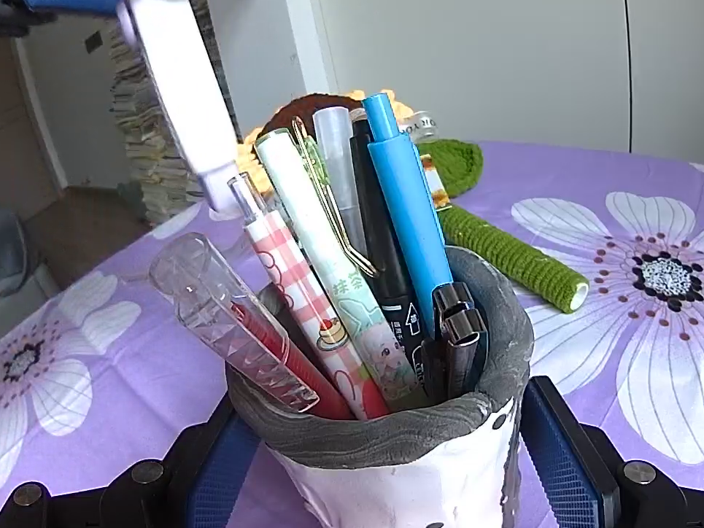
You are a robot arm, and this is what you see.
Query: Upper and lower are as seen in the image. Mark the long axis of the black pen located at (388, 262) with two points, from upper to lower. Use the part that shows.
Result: (348, 120) and (428, 403)
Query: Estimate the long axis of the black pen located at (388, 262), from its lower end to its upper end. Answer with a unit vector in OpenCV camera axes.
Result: (-0.27, -0.96, 0.02)
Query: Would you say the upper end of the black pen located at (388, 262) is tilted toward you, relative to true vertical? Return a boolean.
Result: false
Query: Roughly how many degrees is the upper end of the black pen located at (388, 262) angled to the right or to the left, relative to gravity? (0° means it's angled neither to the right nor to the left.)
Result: to the left by 5°
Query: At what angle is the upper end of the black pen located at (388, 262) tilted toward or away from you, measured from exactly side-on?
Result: 0°
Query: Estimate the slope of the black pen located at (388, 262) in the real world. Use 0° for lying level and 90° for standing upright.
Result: 58°
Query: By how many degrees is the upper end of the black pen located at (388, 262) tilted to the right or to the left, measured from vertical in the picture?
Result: to the left by 16°
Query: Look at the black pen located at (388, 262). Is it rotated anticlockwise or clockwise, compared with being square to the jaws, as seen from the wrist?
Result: anticlockwise
